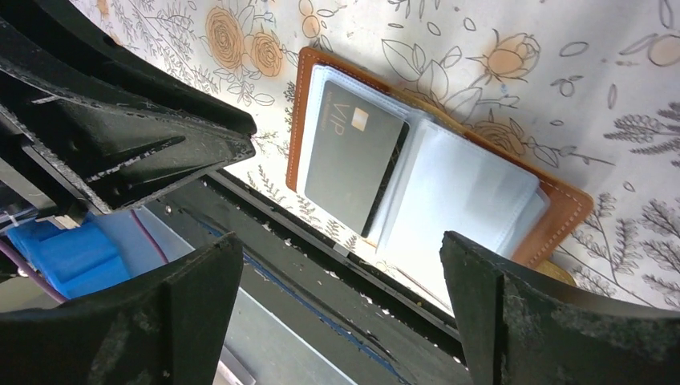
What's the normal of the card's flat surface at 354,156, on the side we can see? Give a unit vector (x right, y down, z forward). x=-0.60, y=0.41, z=-0.68
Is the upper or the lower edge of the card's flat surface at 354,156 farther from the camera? Lower
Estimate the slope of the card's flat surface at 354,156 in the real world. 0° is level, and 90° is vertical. 0°
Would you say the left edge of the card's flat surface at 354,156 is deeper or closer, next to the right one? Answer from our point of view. Deeper
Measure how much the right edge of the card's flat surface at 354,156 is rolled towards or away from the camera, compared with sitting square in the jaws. 36° towards
